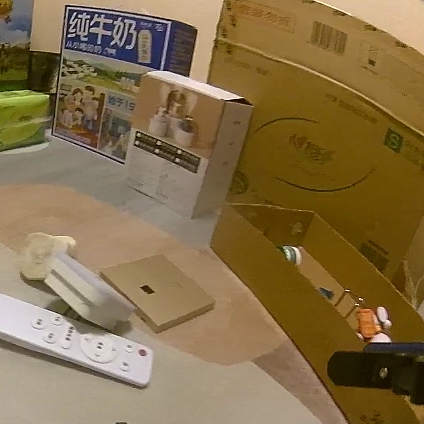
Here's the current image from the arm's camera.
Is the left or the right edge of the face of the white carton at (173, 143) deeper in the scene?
left
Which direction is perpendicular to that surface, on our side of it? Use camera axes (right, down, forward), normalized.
x=-0.39, y=0.20, z=-0.90
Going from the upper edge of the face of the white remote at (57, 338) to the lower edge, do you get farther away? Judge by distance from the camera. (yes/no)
no
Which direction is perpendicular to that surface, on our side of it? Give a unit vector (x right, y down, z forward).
x=0.43, y=-0.79, z=-0.43
